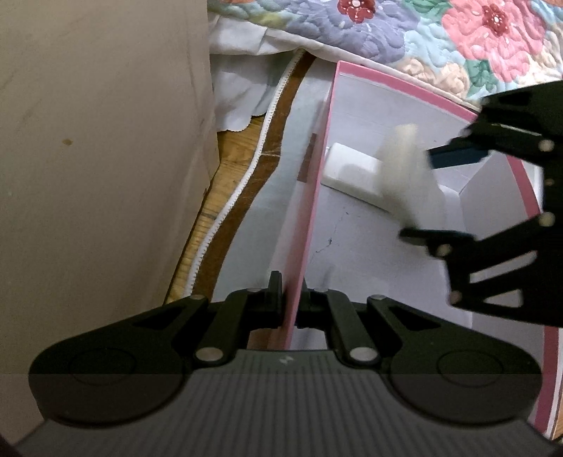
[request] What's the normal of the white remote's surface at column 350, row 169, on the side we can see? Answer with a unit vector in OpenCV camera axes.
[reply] [-0.01, -0.40, -0.92]
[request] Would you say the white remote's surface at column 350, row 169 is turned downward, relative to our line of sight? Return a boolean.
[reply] false
